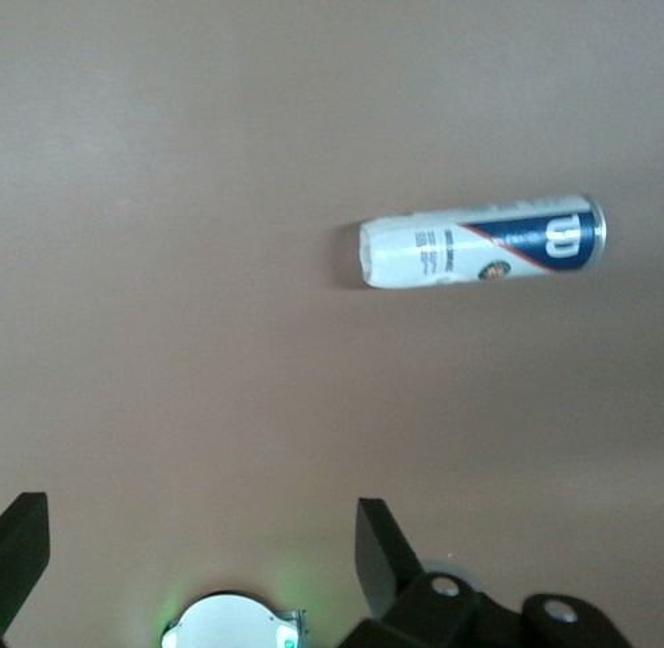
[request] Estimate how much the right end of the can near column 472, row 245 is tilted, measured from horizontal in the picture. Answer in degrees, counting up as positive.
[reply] 6
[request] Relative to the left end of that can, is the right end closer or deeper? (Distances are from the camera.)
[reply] Deeper.
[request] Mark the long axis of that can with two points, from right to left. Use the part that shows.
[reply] column 604, row 230 and column 360, row 258
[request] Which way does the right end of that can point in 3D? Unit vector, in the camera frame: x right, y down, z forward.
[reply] [0.99, -0.10, 0.11]
